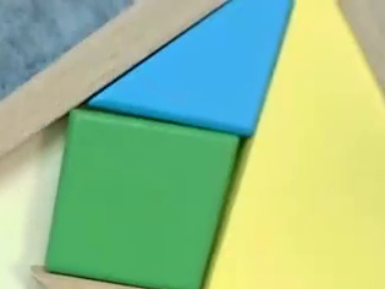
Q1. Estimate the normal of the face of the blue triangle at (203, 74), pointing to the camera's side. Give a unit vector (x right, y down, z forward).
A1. [0.19, 0.03, -0.98]

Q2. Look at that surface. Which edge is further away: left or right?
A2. Right.

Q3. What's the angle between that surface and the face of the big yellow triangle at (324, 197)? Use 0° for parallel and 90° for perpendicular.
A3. 1 deg.

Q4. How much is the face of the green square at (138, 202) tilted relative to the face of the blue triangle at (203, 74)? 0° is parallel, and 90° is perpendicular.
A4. 1 deg.

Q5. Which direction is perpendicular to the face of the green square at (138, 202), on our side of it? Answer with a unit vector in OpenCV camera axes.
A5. [0.19, 0.04, -0.98]

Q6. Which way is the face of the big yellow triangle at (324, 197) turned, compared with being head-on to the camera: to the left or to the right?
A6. Right.

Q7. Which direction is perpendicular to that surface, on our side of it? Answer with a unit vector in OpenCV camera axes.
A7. [0.21, 0.03, -0.98]

